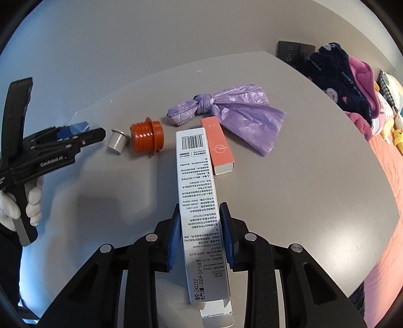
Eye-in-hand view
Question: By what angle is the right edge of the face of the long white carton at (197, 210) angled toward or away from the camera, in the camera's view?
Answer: Toward by 6°

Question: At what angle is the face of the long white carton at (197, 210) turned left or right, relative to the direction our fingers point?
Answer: Left by 7°

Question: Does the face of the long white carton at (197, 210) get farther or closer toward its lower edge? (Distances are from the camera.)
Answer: Closer

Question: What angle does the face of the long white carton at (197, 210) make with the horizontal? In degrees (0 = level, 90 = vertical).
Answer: 3°

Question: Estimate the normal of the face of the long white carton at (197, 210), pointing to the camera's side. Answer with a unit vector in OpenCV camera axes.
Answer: (-0.09, -0.49, -0.87)

